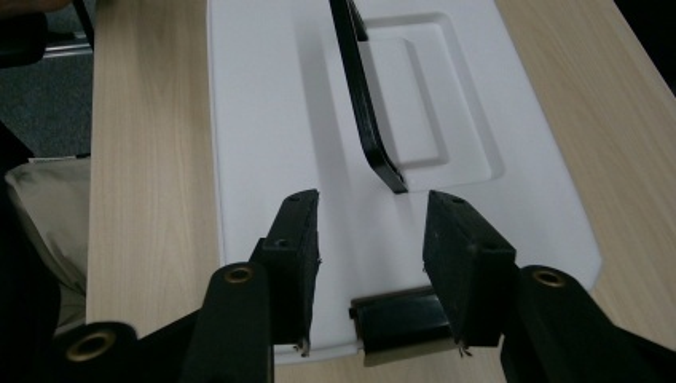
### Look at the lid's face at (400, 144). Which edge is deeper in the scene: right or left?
Right.

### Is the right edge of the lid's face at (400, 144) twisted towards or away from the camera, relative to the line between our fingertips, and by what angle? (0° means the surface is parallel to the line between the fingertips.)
5° away.

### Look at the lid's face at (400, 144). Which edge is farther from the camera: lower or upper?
Upper.

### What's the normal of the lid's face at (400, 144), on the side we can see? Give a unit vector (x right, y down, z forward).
x=0.09, y=-0.35, z=-0.93

